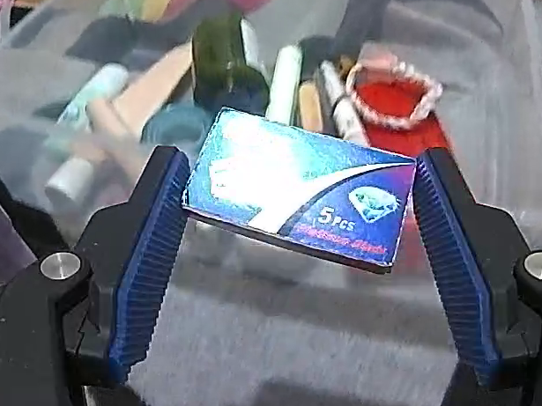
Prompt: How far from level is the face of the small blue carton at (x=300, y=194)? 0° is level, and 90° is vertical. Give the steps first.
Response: Normal (right, down, forward): [-0.06, -0.37, -0.93]
Up: [-0.06, -0.62, -0.79]
Result: 16°

